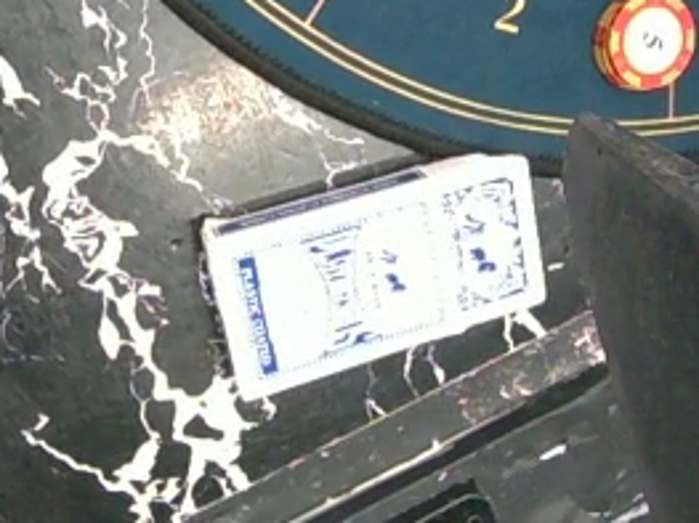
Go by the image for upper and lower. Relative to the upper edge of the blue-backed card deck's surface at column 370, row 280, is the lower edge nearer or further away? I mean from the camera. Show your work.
Normal (right, down, forward): (0.32, 0.35, -0.88)
Result: Further away
